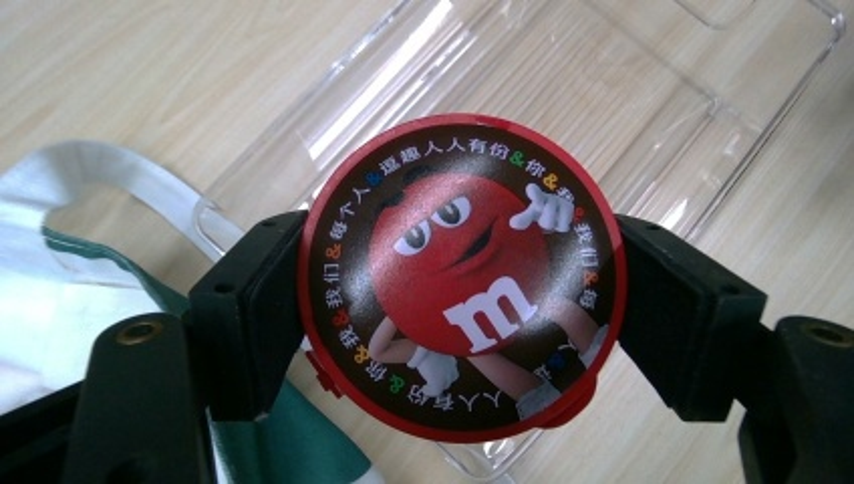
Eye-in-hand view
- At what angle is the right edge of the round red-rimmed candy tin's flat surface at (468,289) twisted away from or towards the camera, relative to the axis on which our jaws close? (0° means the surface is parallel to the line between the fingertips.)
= Towards the camera by 1°
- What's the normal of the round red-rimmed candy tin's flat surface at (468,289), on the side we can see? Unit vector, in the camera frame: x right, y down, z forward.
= [-0.01, -0.10, -1.00]
